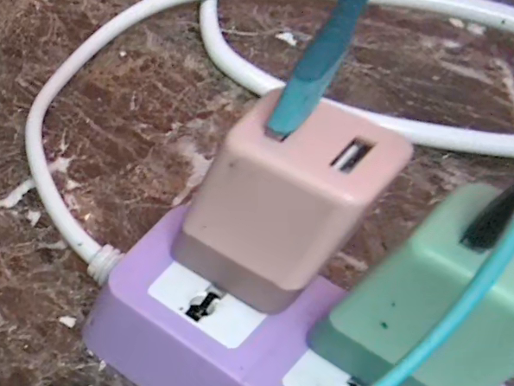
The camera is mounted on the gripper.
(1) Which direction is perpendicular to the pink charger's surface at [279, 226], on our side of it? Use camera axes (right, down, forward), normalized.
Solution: x=-0.42, y=0.52, z=-0.74
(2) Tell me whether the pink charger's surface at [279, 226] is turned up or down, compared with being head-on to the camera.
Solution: down
